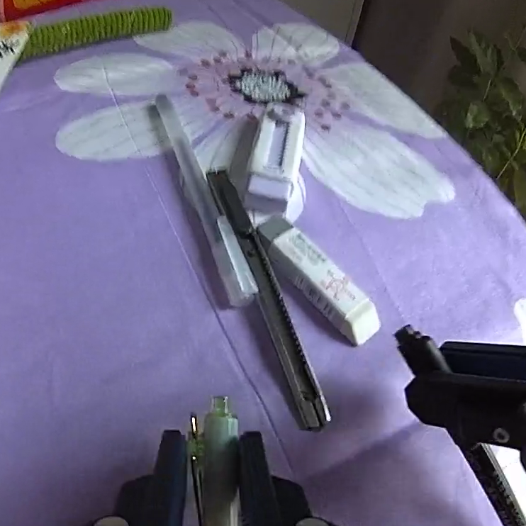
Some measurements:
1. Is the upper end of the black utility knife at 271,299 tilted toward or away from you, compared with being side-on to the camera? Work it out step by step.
Ends: upper 219,169; lower 318,430
Axis, lower to upper (right, down, forward): [-0.32, -0.83, 0.46]
Result: Away from me.
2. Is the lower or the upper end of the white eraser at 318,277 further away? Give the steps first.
Ends: upper 262,219; lower 371,337
Axis, lower to upper (right, down, forward): [-0.64, -0.69, 0.34]
Result: The upper end.
